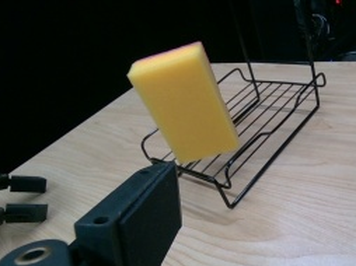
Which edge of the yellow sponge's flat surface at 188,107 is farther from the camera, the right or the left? Left
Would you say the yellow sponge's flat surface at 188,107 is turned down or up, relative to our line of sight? Down
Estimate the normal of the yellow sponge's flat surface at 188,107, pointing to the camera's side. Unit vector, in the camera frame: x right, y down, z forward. [-0.16, 0.53, -0.83]
